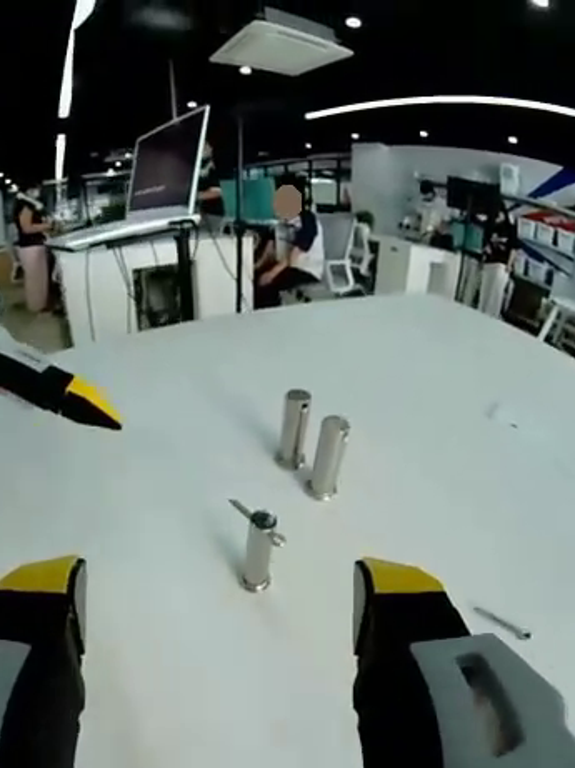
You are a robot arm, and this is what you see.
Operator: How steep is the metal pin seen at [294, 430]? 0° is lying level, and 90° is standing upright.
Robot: 88°.
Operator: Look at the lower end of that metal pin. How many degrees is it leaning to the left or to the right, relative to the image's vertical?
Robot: To the left by 8°.
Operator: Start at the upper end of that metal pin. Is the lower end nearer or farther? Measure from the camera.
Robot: Farther.
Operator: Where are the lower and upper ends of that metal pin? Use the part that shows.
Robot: [288, 470] and [298, 390]
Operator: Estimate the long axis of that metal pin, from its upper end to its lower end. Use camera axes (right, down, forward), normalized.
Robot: [-0.08, 0.89, 0.45]
